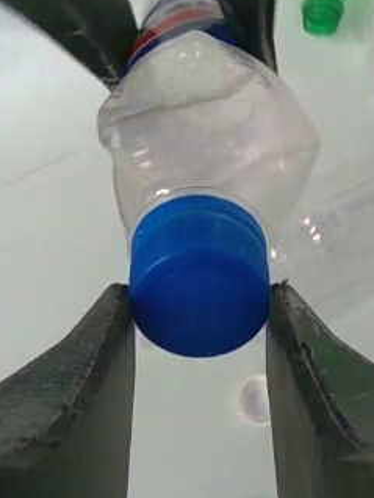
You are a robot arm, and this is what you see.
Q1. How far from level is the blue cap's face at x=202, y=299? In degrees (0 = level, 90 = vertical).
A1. 45°

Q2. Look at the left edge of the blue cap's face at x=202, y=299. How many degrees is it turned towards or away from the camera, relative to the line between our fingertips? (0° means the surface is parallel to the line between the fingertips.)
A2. Towards by 3°

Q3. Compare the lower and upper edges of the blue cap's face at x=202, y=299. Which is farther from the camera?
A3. Lower

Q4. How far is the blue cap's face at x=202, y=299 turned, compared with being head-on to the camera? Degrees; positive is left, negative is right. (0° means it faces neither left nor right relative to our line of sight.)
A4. -3

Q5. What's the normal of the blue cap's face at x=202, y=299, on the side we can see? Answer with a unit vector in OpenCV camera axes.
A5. x=0.03, y=0.44, z=-0.90

